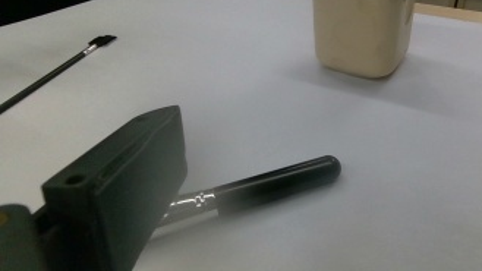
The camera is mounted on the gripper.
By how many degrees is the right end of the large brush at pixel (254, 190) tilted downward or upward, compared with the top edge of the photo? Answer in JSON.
{"direction": "up", "degrees": 15}

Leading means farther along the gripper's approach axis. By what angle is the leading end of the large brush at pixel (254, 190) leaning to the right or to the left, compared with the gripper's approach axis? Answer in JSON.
{"direction": "right", "degrees": 71}

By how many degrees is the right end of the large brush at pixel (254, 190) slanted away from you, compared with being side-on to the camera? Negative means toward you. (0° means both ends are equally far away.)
3

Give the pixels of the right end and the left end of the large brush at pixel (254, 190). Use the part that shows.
(341, 167) and (156, 216)

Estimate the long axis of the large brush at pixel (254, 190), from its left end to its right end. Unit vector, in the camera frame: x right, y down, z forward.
(0.98, -0.20, 0.05)

